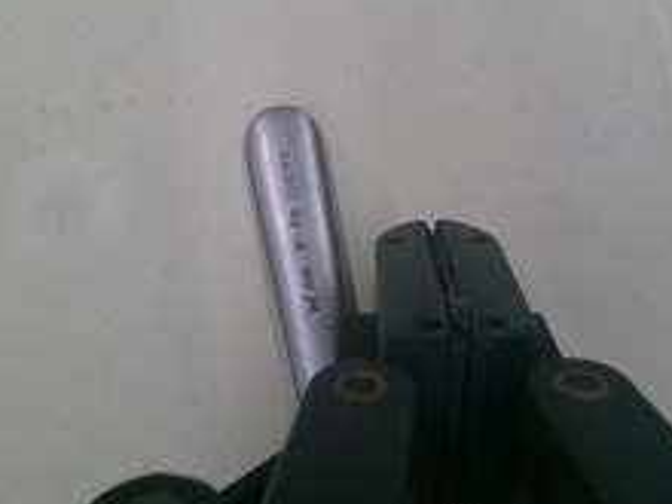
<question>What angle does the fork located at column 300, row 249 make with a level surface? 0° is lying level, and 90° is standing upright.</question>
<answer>0°</answer>
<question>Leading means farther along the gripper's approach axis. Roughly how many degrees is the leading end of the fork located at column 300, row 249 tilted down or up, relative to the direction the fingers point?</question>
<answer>up by 64°</answer>
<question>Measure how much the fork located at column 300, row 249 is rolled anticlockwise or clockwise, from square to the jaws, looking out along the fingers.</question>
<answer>anticlockwise by 12°</answer>
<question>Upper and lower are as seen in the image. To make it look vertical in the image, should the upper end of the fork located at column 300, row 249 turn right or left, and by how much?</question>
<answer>turn it right by 10°</answer>
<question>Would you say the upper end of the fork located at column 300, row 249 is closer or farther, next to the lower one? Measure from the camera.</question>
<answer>farther</answer>
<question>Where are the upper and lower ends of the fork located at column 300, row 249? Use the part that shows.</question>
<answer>column 276, row 107 and column 325, row 391</answer>
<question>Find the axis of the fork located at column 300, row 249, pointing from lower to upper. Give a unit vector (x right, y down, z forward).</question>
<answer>(-0.18, -0.97, 0.14)</answer>
